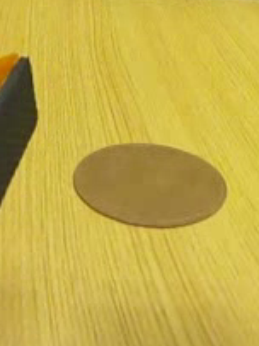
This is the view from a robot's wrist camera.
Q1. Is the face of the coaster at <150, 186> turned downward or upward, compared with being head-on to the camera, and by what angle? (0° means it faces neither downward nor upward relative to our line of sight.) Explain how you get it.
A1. Normal (right, down, forward): x=0.15, y=-0.72, z=-0.68
Result: 45° up

